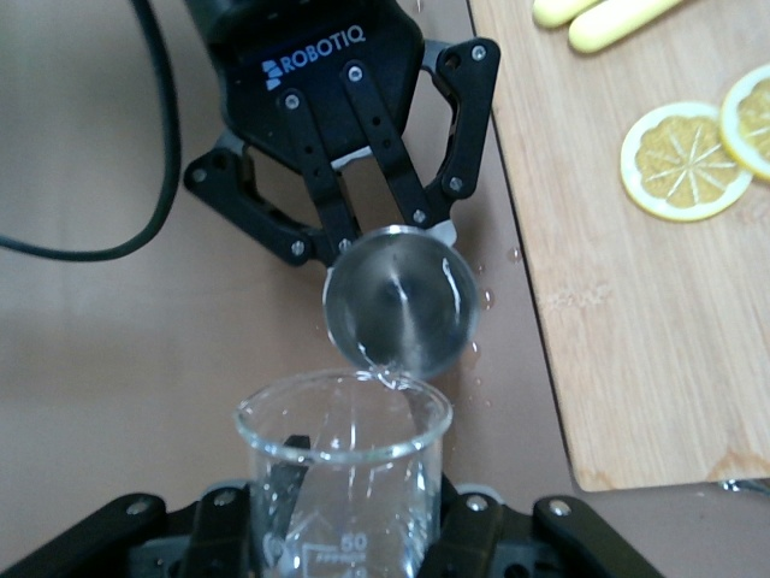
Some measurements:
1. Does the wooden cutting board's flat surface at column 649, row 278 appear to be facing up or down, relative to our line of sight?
up
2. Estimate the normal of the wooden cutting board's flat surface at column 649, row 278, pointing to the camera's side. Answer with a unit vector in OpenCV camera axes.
x=-0.29, y=-0.13, z=-0.95
